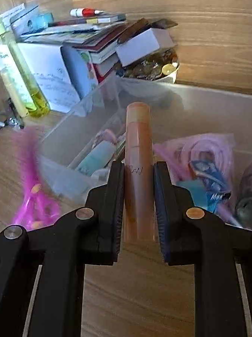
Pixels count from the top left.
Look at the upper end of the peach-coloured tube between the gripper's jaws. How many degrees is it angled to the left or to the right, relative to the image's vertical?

1 deg to the left

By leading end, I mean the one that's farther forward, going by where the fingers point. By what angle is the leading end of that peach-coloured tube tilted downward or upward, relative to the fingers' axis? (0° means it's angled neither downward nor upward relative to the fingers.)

39 deg upward

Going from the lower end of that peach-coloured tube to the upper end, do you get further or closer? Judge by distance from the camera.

further

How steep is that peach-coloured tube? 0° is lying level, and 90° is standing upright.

17 deg

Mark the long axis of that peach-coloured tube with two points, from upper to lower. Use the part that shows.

137,102 and 140,241

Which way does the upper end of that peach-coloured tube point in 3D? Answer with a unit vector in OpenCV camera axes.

x=0.01, y=-0.92, z=0.38

